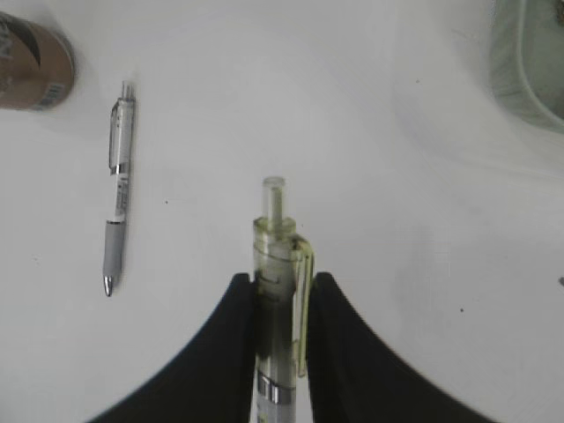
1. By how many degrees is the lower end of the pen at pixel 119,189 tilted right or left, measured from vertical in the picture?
3 degrees left.
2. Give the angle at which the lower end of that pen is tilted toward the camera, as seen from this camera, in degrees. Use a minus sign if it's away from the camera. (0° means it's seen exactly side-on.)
-11
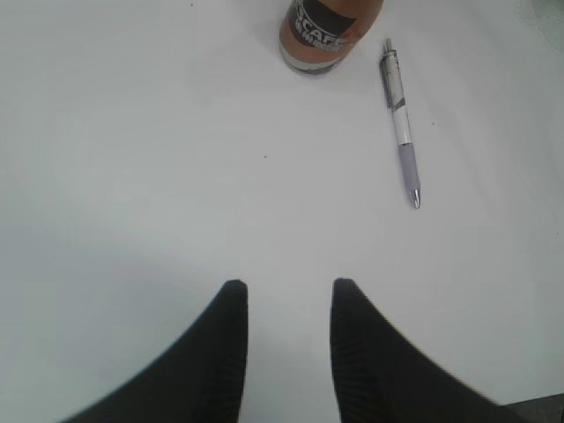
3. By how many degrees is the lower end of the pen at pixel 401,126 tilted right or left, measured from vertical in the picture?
11 degrees right.
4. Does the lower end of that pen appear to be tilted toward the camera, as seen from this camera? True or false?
True.
